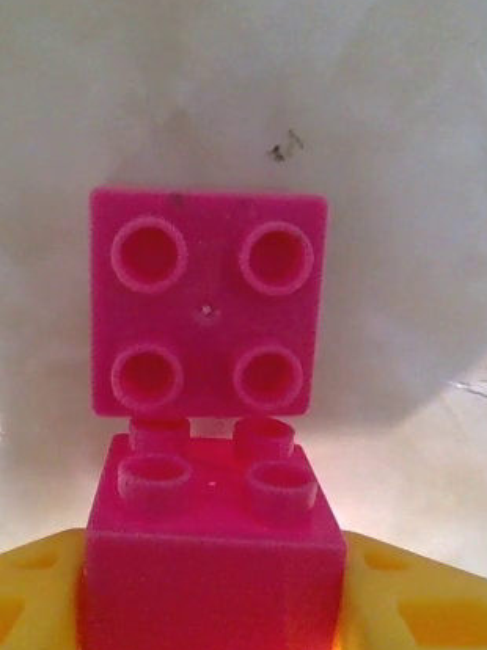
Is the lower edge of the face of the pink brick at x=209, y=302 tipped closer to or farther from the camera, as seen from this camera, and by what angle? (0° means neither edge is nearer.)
farther from the camera by 10°
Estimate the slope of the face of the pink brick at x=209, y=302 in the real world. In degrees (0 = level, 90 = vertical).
4°
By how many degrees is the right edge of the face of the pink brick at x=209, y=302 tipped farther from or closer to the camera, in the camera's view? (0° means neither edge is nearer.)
farther from the camera by 4°
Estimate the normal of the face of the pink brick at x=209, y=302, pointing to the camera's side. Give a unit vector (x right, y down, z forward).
(0.12, 0.21, -0.97)
